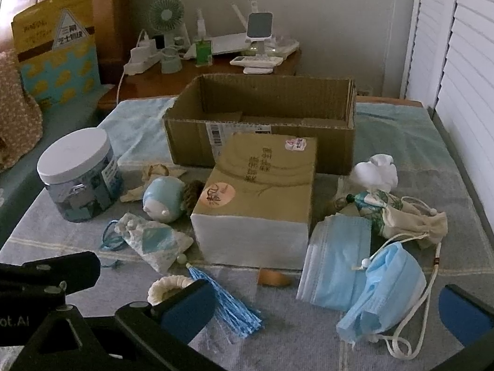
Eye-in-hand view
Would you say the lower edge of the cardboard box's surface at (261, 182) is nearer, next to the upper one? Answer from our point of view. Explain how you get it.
Normal (right, down, forward): [-0.08, -0.78, -0.62]
Result: Yes
